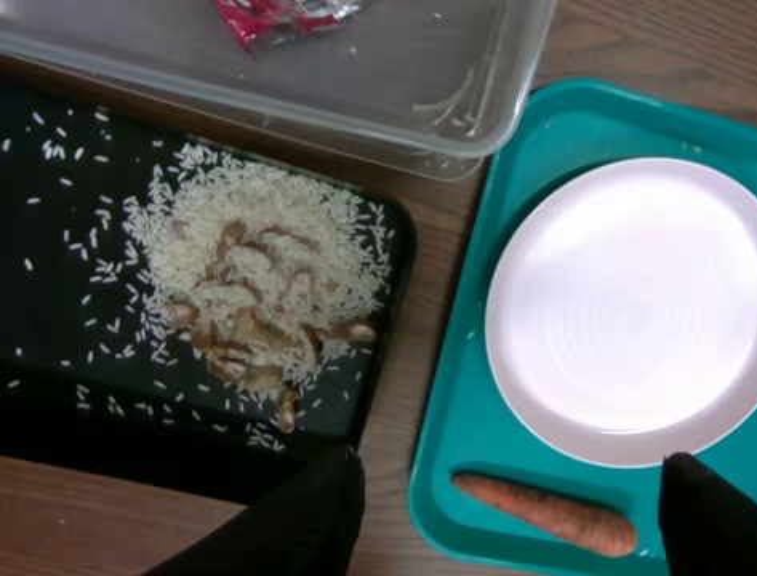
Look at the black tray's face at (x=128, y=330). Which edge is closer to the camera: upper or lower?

the upper edge

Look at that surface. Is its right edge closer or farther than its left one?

closer

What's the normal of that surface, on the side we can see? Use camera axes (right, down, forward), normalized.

x=-0.16, y=0.22, z=-0.96

